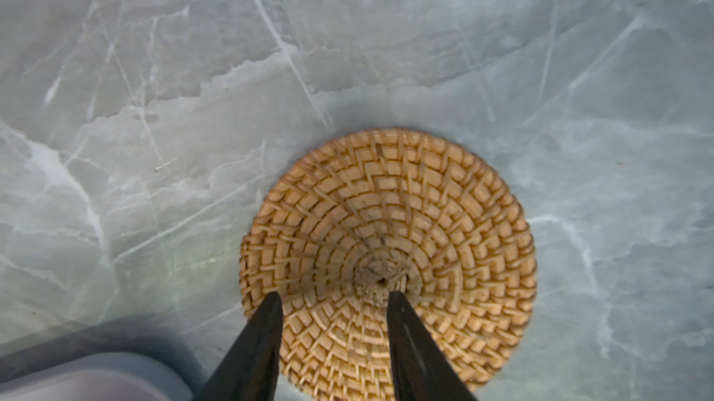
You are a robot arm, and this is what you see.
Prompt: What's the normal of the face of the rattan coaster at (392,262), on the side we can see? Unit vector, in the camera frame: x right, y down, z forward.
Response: x=0.04, y=0.31, z=-0.95

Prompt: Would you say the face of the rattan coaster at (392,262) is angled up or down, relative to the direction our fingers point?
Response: up

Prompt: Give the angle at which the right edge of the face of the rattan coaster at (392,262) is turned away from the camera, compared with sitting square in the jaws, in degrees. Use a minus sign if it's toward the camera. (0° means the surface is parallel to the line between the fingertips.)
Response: -2

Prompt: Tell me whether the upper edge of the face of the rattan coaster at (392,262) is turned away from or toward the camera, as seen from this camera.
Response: toward

